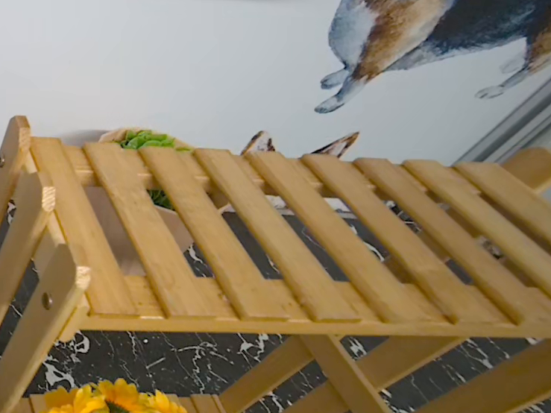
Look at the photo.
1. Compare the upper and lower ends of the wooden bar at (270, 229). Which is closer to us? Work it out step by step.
Ends: upper (208, 144); lower (342, 326)
Axis, lower to upper (right, down, forward): x=-0.46, y=-0.71, z=0.54
Result: Lower.
